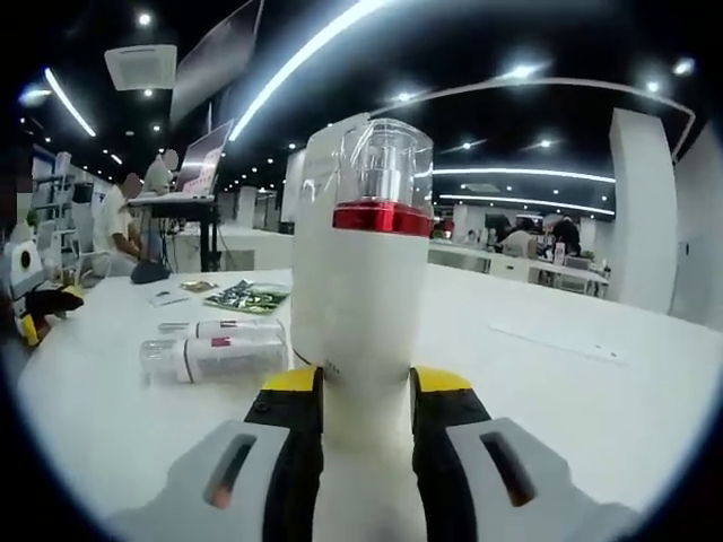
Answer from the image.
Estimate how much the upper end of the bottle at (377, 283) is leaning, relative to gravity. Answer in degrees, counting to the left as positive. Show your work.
Ends: upper (393, 120); lower (356, 446)
Axis, lower to upper (right, down, forward): x=0.11, y=-0.99, z=-0.10
Up: x=0.09, y=-0.98, z=-0.17
Result: 0
